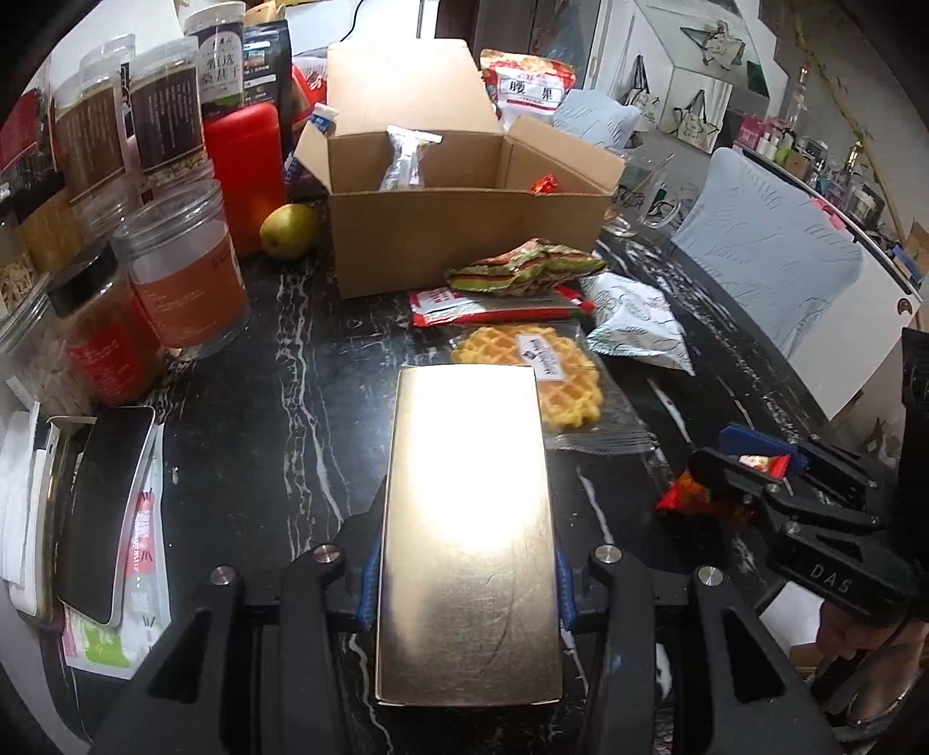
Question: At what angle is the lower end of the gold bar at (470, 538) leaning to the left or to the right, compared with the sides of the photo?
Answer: 0 degrees.

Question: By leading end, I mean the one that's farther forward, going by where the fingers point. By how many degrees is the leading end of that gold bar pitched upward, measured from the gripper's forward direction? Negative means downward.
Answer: 40

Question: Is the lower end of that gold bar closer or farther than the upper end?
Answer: Closer.

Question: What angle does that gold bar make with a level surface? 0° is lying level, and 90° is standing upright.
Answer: 5 degrees.

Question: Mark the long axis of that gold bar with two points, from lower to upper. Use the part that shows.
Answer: (470, 708) and (468, 364)

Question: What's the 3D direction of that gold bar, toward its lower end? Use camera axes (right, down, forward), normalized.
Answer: x=0.00, y=0.80, z=-0.60

